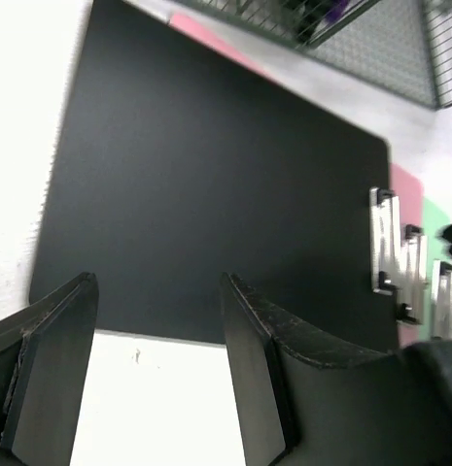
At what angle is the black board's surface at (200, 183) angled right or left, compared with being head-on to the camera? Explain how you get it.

Normal (right, down, forward): x=0.58, y=-0.19, z=-0.79
Result: Right by 34°.

